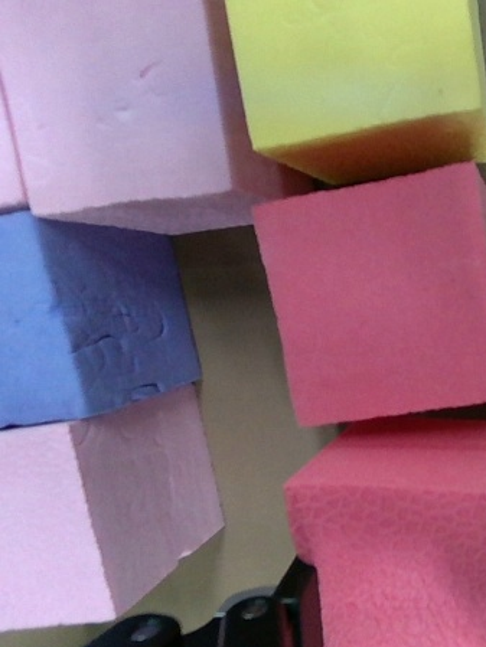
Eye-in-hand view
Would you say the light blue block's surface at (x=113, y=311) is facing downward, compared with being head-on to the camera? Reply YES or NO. NO
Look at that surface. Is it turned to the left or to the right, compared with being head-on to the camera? right
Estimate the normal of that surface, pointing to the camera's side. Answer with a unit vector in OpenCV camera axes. [0.87, -0.16, -0.48]
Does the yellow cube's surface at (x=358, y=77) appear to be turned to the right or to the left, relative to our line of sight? left
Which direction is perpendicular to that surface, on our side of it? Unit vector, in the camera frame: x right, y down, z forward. [-0.47, 0.10, -0.88]
